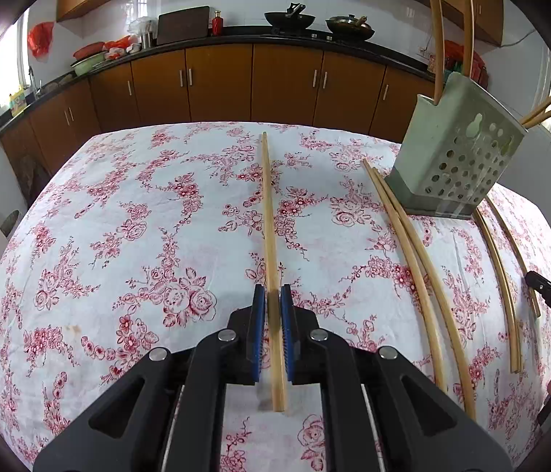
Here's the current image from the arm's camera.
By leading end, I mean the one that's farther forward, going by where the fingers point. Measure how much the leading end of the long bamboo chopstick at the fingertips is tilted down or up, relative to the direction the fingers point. 37° up
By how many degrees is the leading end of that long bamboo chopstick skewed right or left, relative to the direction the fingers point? 3° left
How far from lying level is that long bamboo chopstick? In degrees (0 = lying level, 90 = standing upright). 0°
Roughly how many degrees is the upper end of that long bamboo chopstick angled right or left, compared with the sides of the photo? 3° left
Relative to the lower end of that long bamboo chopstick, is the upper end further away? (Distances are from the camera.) yes
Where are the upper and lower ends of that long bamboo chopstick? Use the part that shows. (264, 132) and (280, 411)
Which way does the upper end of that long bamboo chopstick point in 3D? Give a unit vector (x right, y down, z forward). (-0.06, -0.79, 0.61)
